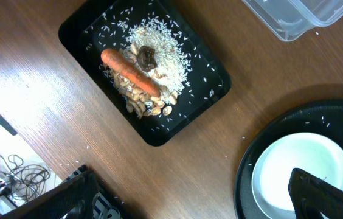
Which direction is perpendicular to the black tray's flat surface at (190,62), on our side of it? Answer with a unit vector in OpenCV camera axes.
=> [-0.15, 0.10, -0.98]
